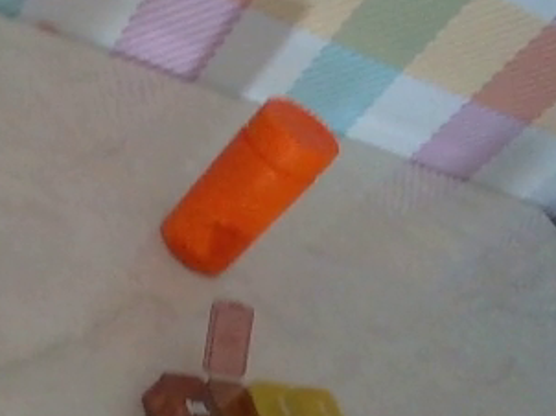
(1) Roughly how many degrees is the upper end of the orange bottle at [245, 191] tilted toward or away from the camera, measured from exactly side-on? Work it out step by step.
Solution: Ends: upper [315, 117]; lower [180, 260]
Axis, lower to upper (right, down, forward): (0.62, -0.65, -0.44)
Result: 27 deg toward
